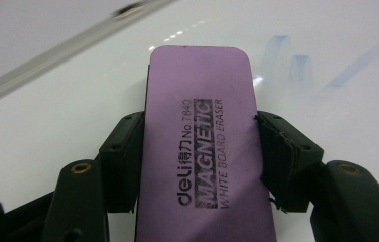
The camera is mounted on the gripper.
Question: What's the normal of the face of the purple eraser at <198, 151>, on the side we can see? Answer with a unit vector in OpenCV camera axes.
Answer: x=0.08, y=-0.39, z=-0.92

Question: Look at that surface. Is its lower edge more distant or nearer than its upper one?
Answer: Nearer.

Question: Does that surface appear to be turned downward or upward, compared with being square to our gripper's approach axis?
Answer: Up.

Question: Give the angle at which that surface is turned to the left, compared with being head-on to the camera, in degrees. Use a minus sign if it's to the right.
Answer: -7

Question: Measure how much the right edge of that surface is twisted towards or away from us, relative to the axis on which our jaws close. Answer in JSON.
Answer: {"direction": "away", "degrees": 2}

